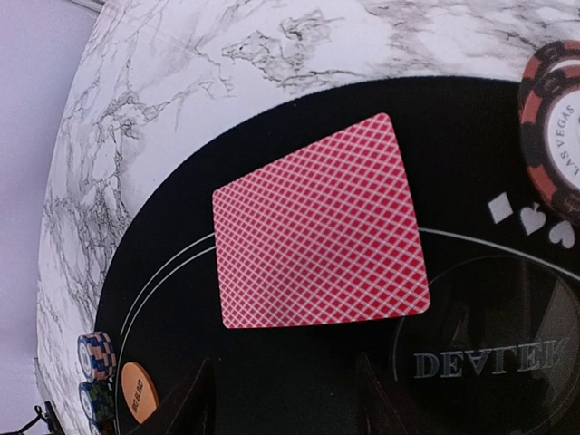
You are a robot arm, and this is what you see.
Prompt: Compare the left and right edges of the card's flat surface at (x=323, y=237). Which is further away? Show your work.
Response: Normal (right, down, forward): (-0.61, -0.15, -0.78)
Result: the left edge

